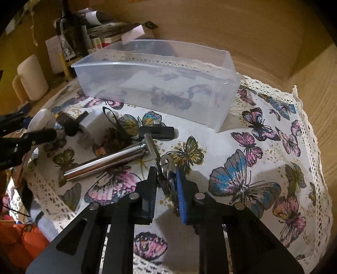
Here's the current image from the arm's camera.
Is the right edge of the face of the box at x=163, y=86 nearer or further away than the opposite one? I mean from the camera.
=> nearer
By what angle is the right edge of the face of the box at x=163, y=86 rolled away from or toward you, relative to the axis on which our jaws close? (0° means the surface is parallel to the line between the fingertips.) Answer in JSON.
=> {"direction": "toward", "degrees": 21}
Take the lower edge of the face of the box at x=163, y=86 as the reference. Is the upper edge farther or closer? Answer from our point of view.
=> closer
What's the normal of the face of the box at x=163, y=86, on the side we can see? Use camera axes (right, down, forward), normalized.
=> (-0.35, 0.77, -0.53)
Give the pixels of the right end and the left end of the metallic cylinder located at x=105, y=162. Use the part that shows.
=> x=147, y=147 and x=63, y=176
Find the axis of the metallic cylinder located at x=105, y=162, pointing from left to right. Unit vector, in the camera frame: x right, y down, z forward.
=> (0.89, -0.31, 0.32)
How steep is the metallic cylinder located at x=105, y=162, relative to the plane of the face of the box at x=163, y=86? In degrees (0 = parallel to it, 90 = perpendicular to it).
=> 46°
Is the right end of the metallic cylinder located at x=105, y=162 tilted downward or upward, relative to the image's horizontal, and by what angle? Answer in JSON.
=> {"direction": "up", "degrees": 19}
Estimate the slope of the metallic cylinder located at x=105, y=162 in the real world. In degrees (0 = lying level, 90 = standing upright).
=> 3°
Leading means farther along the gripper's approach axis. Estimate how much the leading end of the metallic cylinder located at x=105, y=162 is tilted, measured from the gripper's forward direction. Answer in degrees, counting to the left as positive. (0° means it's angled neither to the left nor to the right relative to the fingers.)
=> -68
